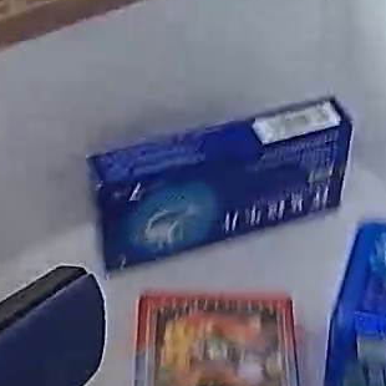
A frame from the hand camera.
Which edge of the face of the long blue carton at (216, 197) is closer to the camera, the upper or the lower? The upper edge.
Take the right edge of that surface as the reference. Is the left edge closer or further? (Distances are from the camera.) Closer.
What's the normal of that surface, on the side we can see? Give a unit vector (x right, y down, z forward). [0.33, 0.65, -0.68]
